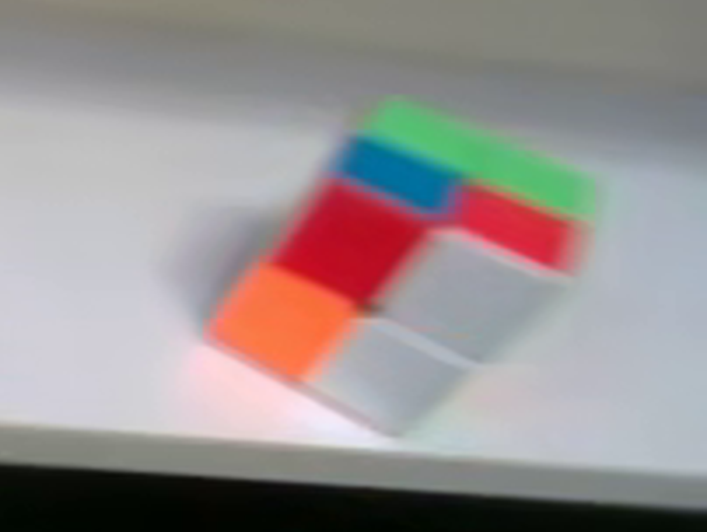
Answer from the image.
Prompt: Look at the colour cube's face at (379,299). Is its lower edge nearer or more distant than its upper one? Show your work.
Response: Normal (right, down, forward): [-0.16, 0.43, -0.89]
Result: More distant.

